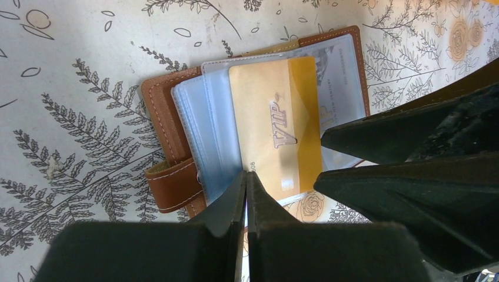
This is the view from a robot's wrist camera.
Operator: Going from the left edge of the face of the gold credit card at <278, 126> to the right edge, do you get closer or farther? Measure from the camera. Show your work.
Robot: Normal (right, down, forward): (0.41, 0.16, -0.90)
Result: Farther.
